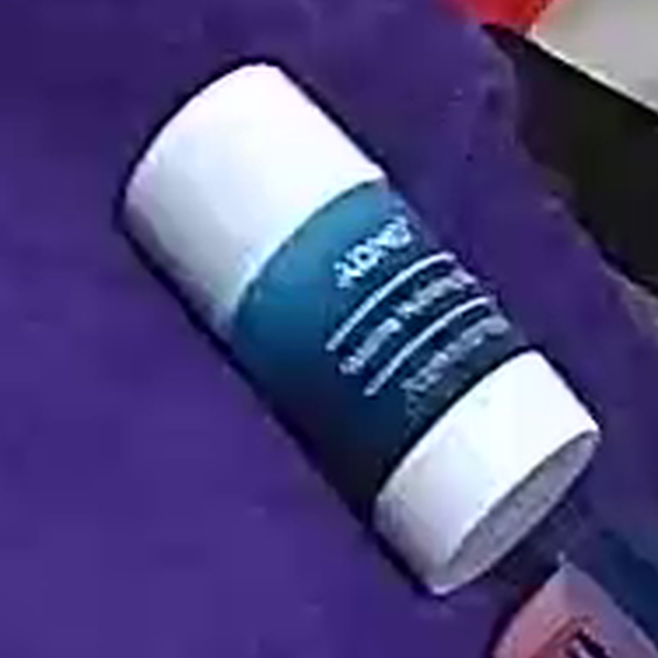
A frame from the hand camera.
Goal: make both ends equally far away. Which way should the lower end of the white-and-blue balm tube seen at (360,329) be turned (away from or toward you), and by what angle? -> turn it 16° away from me
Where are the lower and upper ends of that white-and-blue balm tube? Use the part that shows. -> (539,552) and (168,116)
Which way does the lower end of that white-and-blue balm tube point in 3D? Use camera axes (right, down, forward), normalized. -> (0.66, 0.70, -0.27)
